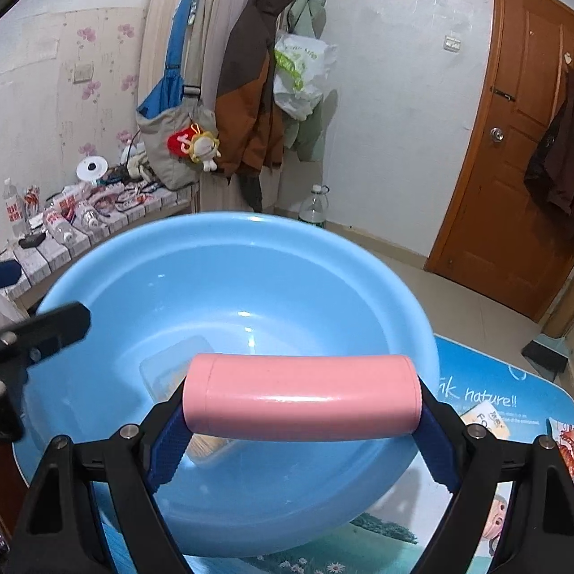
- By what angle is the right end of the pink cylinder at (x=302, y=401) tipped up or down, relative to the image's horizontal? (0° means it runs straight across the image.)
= 0°
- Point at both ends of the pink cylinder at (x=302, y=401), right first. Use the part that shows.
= (x=421, y=394) and (x=183, y=395)
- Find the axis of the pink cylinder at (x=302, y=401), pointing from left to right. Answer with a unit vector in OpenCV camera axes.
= (1.00, 0.01, -0.02)
